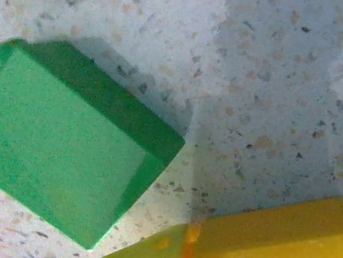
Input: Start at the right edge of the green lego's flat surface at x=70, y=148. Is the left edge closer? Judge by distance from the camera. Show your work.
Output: Normal (right, down, forward): (-0.30, 0.30, -0.91)
Result: no
